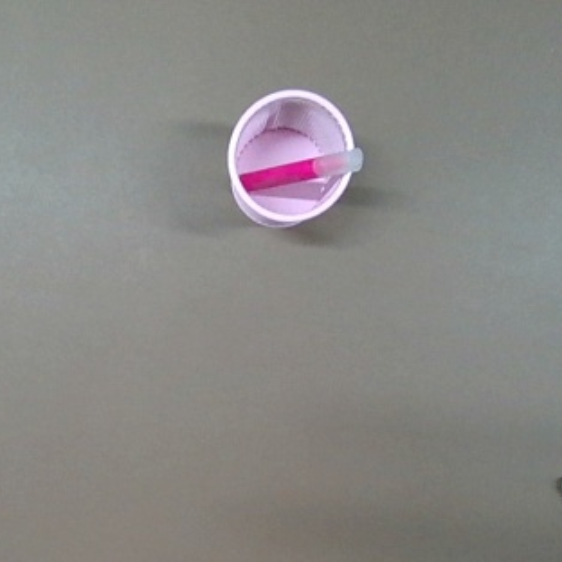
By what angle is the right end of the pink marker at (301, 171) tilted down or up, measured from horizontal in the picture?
Up by 11 degrees

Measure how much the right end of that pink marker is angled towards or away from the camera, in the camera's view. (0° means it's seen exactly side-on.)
Towards by 42 degrees

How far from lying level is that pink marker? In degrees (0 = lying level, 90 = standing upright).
49 degrees

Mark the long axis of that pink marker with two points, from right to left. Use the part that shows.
(363, 159) and (241, 183)

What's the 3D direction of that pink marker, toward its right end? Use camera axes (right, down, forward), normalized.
[0.72, -0.02, -0.69]

